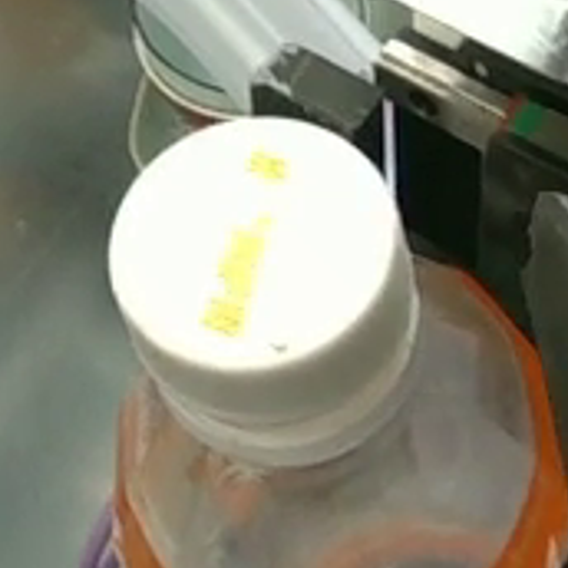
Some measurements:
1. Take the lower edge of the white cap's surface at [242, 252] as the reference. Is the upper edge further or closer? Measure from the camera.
Further.
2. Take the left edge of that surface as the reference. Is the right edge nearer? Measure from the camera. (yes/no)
Yes.
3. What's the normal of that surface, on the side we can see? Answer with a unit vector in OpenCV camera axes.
x=-0.13, y=-0.45, z=-0.89
